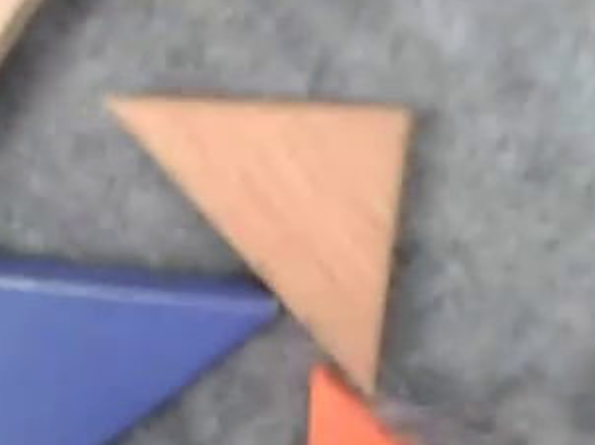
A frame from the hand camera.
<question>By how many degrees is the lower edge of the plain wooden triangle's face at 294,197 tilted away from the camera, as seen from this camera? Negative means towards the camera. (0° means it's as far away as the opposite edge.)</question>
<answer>9</answer>
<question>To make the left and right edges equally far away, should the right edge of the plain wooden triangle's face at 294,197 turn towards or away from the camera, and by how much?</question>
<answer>Turn it away from the camera by 2 degrees.</answer>
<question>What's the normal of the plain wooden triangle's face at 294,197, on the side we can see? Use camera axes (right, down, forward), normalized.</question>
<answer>x=-0.03, y=0.19, z=-0.98</answer>
